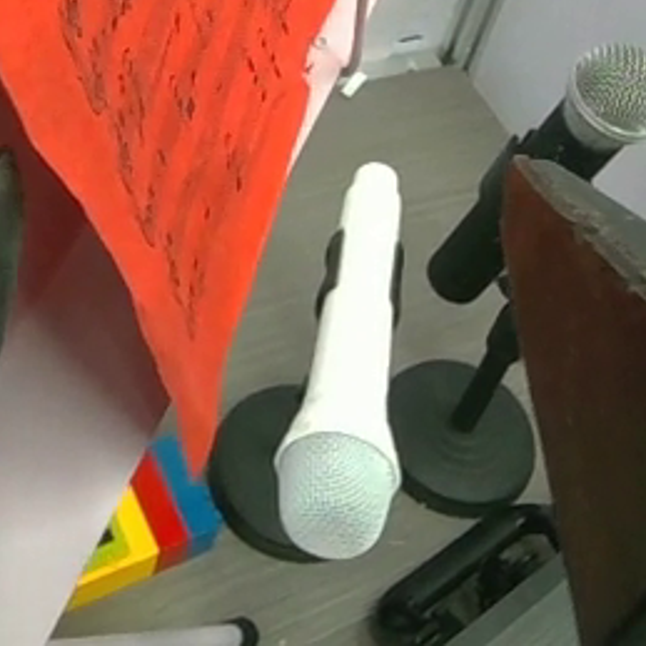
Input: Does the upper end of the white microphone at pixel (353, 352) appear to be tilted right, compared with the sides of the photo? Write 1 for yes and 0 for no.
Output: 1
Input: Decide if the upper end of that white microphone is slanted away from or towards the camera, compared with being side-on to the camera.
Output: Away from the camera.
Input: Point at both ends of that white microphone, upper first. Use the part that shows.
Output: (380, 163) and (324, 558)
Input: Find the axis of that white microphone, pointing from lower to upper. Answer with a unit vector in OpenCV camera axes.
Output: x=0.13, y=-0.65, z=0.74
